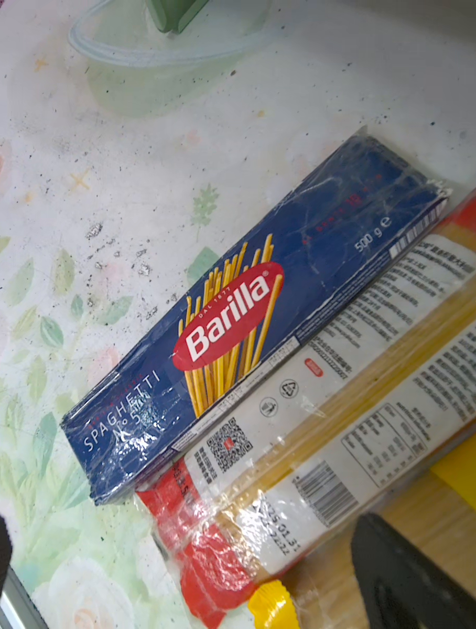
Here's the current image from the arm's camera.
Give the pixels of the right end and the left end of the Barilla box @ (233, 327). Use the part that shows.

(414, 156) and (76, 476)

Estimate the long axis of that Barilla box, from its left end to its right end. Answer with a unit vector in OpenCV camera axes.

(0.74, -0.67, 0.02)

